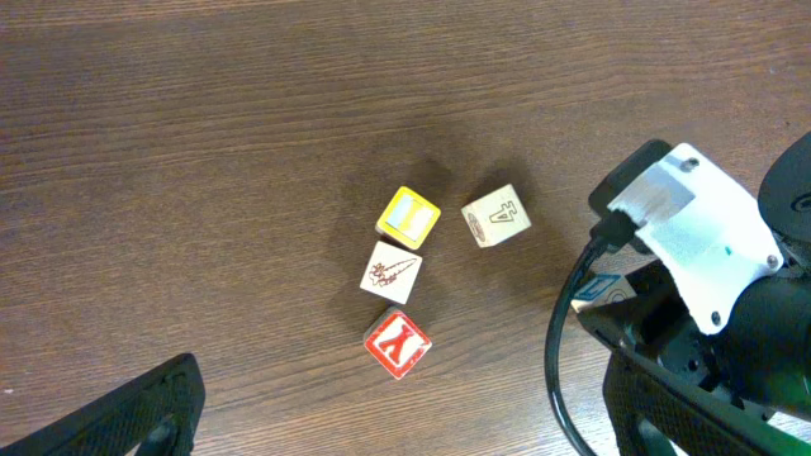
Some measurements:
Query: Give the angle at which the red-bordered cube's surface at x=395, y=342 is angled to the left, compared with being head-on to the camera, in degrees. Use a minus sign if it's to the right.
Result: -4
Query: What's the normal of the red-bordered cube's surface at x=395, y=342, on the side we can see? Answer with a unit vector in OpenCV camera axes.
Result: (0.09, -0.09, -0.99)
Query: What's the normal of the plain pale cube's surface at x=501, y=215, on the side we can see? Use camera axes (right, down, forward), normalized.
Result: (0.09, -0.07, -0.99)
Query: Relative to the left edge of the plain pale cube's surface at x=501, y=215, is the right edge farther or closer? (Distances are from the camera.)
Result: farther
